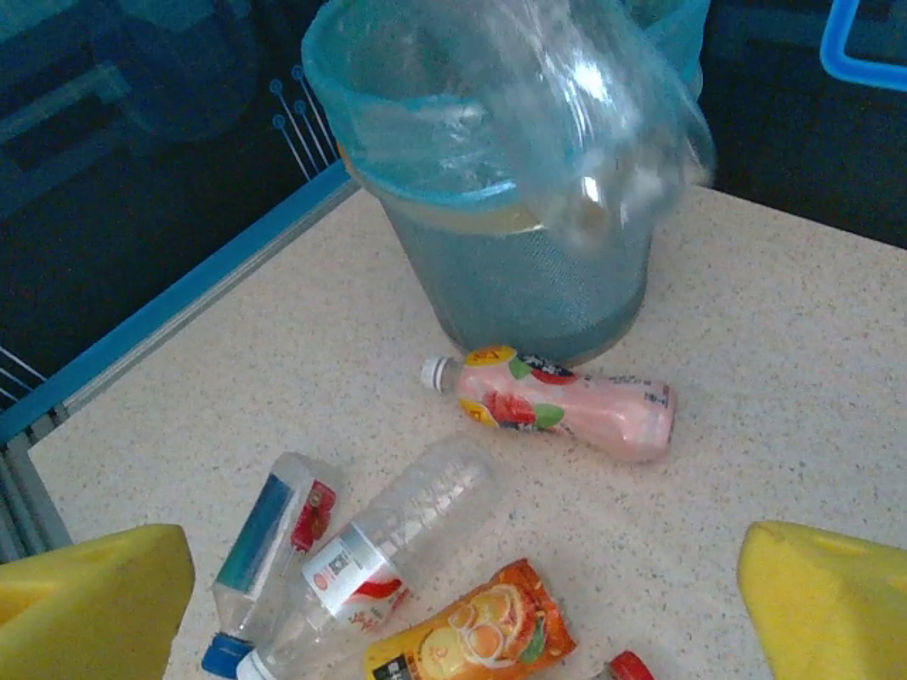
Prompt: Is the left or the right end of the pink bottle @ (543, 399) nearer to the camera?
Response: right

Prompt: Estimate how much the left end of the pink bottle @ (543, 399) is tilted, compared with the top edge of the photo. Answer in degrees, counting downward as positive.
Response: -14

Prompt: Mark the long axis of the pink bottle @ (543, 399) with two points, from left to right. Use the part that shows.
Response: (422, 369) and (672, 430)

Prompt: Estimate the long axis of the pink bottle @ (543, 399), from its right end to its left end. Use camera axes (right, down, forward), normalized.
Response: [-0.91, -0.20, 0.36]

